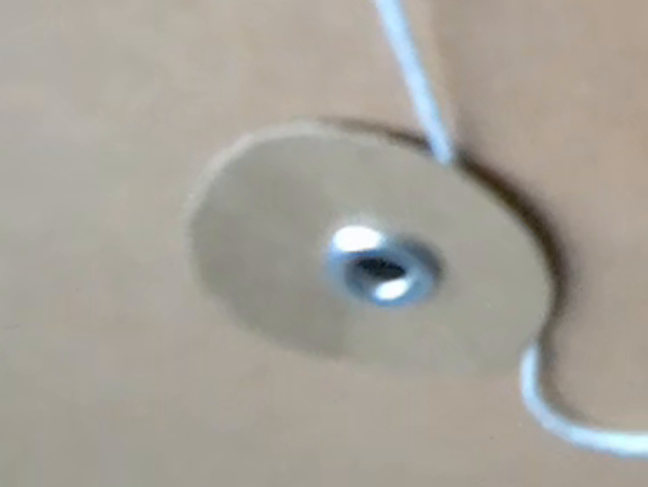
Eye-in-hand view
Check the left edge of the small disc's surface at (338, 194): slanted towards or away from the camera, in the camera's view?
Away
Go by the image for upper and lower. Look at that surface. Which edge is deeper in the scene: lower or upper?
Lower
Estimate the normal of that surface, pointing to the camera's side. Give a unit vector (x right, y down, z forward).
[-0.38, 0.72, -0.58]
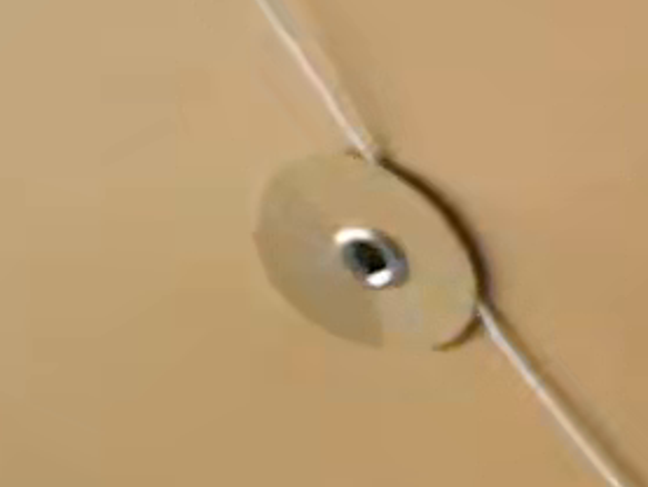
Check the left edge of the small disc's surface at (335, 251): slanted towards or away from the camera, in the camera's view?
Away
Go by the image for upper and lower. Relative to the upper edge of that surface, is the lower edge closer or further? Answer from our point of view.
Further
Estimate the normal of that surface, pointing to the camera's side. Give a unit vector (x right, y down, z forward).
[-0.52, 0.52, -0.67]
